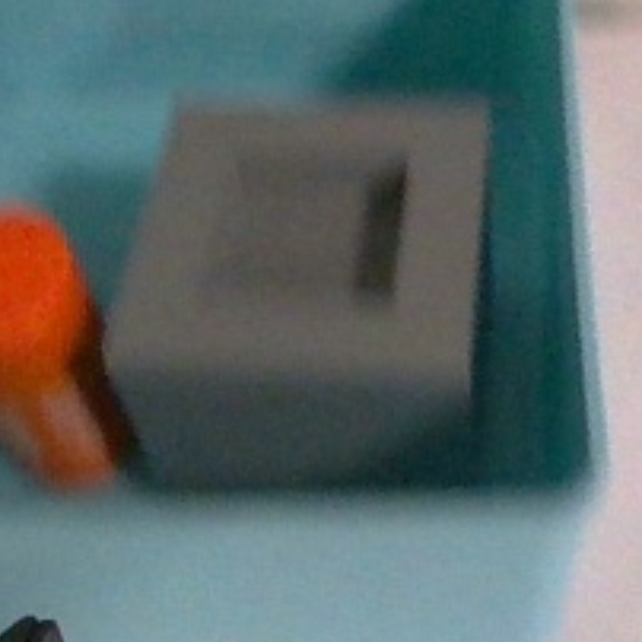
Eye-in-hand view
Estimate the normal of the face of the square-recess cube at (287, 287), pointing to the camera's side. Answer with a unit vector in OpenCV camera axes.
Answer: [-0.12, -0.58, -0.81]
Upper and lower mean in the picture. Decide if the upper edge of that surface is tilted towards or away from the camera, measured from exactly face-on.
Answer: Away.
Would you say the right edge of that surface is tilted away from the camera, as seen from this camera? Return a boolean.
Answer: False
